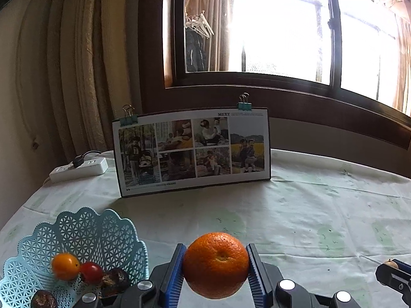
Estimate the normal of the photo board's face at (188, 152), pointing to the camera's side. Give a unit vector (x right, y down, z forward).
[0.14, 0.07, -0.99]
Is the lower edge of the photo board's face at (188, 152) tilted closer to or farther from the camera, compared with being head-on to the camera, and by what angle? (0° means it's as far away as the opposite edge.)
3° farther
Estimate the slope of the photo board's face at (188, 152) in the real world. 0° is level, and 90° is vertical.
72°
